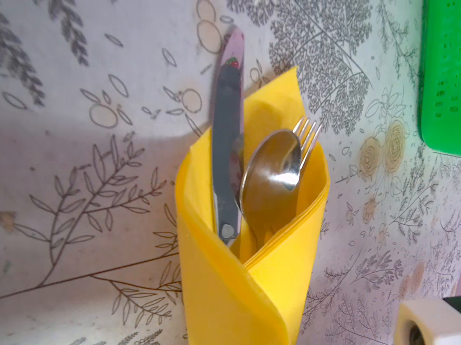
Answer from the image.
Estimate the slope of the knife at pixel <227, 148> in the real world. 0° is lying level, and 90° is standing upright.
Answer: 6°.
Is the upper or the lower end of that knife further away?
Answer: The upper end.
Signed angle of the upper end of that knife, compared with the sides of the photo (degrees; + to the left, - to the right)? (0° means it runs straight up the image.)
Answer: -2
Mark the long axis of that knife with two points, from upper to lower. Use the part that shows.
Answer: <231, 26> and <224, 246>
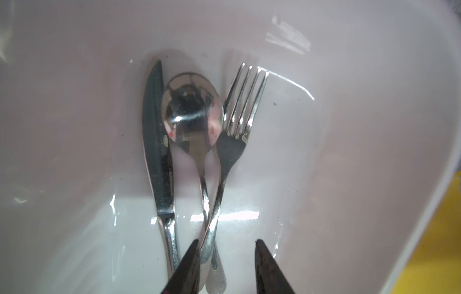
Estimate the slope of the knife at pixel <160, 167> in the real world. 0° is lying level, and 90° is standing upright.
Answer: 2°.
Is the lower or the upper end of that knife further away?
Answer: The lower end.
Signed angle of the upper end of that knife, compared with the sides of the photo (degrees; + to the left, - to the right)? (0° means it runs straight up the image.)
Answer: 7
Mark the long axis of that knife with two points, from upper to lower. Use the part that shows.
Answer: <146, 59> and <174, 277>
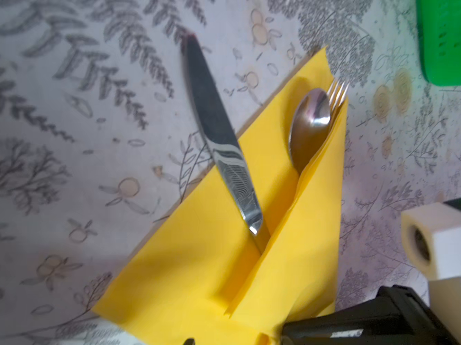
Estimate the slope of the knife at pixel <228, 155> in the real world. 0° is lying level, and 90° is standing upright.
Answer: 1°.
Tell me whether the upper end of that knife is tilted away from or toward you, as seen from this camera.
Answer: Toward me.
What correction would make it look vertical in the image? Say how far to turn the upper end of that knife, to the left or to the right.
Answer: Turn it 22° to the right.
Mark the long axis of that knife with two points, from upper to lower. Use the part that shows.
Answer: <181, 37> and <267, 250>
